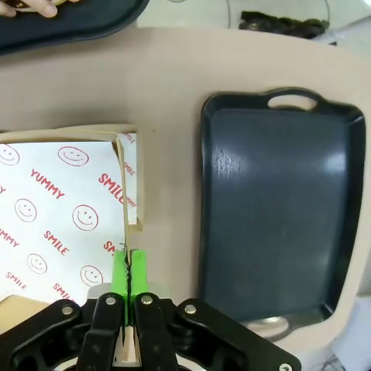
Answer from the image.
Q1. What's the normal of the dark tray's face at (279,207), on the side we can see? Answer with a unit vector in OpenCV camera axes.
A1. x=0.15, y=0.19, z=-0.97

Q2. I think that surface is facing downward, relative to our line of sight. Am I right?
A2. Yes

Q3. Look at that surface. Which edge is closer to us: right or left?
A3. Left

